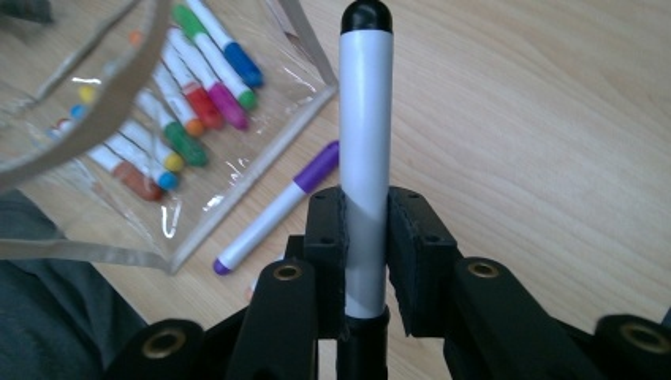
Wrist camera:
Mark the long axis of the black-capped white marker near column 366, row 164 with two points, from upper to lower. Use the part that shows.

column 365, row 0 and column 367, row 319

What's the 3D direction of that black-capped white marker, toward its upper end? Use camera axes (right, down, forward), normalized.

x=-0.02, y=-0.99, z=-0.12

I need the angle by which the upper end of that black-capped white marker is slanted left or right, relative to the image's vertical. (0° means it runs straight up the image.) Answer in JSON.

{"direction": "none", "degrees": 0}

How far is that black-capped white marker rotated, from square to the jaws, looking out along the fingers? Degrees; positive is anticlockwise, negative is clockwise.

1

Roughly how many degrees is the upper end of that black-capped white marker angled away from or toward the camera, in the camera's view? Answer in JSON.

{"direction": "toward", "degrees": 3}

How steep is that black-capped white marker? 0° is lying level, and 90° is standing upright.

21 degrees

